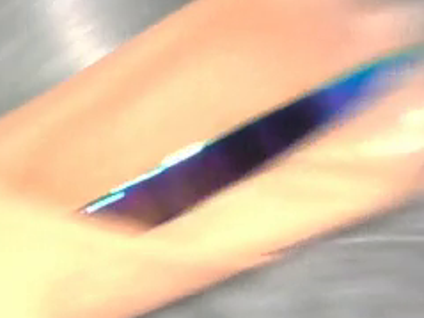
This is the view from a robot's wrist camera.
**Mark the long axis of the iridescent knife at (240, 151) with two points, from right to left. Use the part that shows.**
(422, 54) and (92, 230)

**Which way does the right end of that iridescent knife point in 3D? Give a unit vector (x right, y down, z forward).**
[0.85, -0.49, 0.20]

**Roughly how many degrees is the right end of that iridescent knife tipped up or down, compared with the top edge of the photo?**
Up by 28 degrees.

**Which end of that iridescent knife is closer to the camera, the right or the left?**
The left end.

